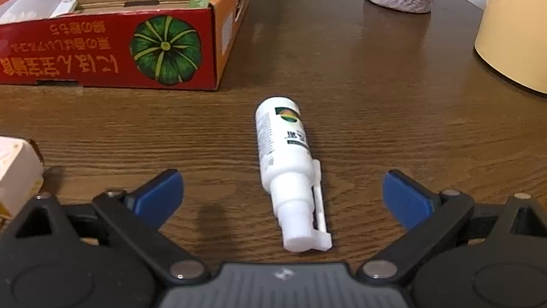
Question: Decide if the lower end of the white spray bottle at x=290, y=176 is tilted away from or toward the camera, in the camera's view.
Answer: Toward the camera.

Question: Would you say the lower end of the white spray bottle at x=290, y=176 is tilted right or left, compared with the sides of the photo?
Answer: Right.

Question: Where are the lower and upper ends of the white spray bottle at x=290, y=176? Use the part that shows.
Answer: x=309, y=255 and x=272, y=97

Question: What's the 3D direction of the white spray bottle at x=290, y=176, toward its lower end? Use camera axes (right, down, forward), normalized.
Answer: x=0.16, y=0.80, z=-0.57

